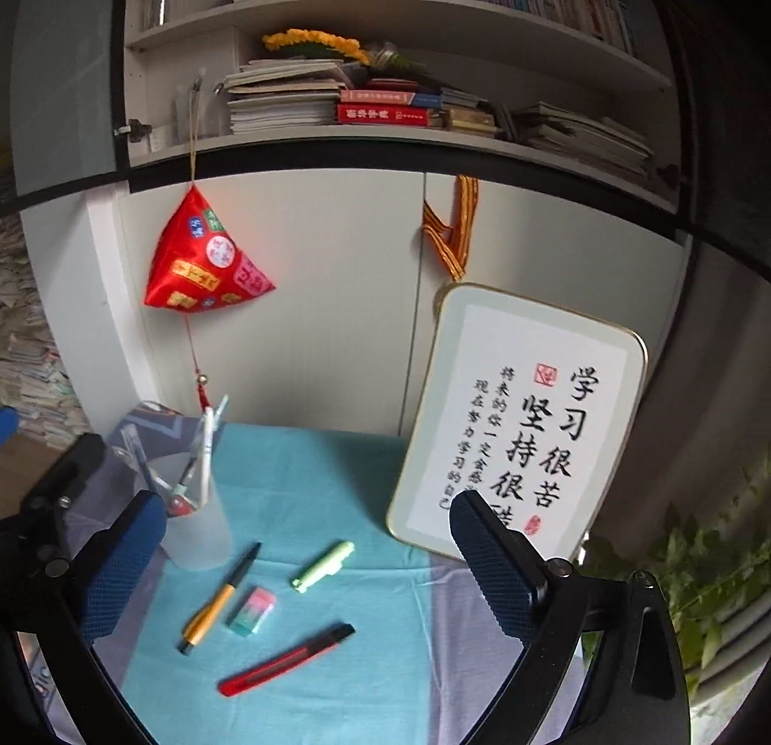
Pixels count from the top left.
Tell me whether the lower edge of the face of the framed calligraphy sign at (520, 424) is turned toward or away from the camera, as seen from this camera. away
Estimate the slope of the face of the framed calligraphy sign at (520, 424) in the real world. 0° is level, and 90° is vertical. 65°
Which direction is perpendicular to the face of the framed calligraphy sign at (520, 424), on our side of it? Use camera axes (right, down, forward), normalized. x=-0.26, y=0.09, z=-0.96
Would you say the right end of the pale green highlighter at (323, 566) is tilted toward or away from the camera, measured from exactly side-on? away
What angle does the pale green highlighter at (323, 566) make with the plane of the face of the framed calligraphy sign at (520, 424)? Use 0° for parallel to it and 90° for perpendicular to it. 57°
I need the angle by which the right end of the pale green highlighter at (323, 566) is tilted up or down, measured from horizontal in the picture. 39° up
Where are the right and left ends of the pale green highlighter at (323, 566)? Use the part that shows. (352, 542) and (294, 590)
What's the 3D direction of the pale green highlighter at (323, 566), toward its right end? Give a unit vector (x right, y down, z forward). x=0.62, y=-0.40, z=0.67
